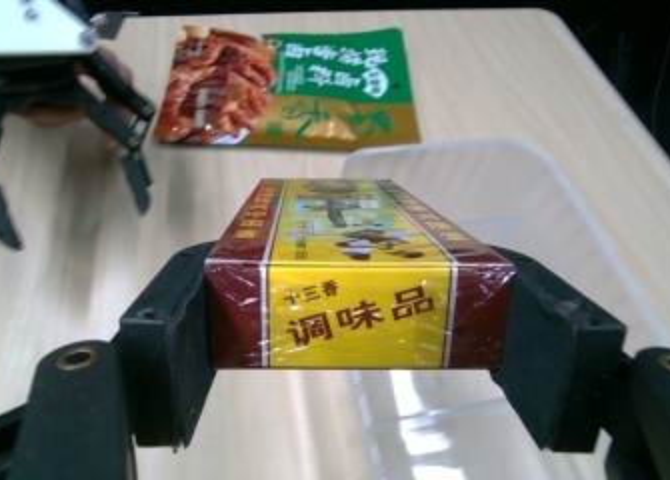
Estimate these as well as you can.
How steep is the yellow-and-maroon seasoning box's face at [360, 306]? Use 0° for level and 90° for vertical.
46 deg.
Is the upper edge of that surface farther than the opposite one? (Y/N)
N
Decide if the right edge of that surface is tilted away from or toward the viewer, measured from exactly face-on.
Away from the viewer.
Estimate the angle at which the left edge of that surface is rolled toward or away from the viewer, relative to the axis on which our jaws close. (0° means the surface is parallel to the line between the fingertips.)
1 deg toward the viewer.
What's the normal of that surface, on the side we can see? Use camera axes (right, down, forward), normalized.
x=0.09, y=0.24, z=-0.97
